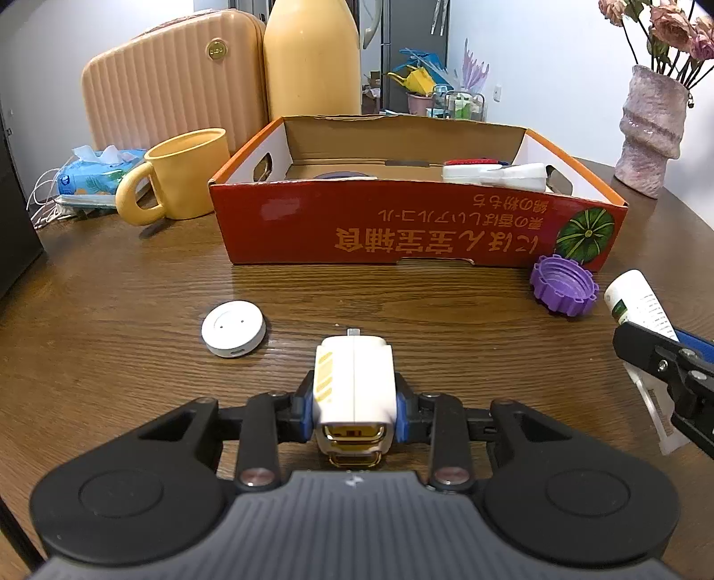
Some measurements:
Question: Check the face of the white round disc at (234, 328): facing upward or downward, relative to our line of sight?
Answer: upward

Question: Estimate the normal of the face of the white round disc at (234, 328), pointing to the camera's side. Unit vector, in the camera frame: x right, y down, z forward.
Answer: x=-0.01, y=-0.73, z=-0.68

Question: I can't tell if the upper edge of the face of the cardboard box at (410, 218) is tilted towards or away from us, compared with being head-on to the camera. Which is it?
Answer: towards us

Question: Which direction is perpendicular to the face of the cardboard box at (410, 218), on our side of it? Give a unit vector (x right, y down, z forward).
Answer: x=-0.03, y=0.71, z=-0.71

